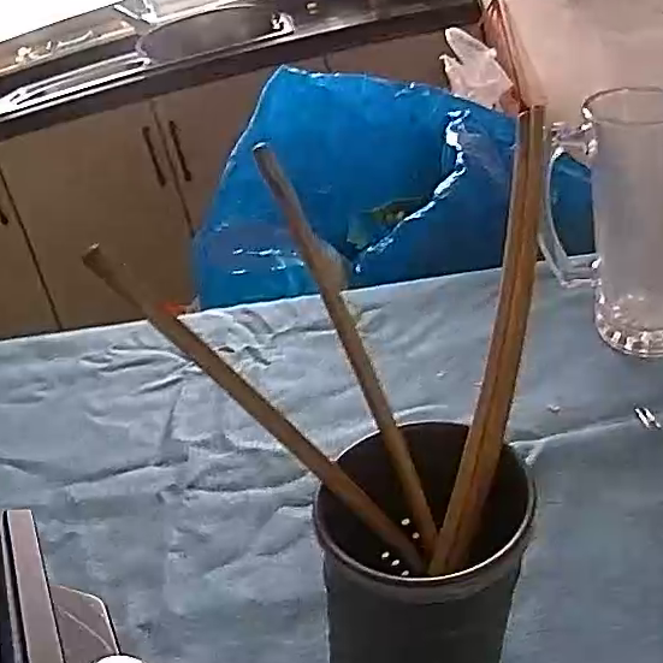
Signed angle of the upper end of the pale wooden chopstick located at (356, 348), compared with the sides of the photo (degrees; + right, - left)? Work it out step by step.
Ends: upper (256, 144); lower (434, 559)
Result: -23

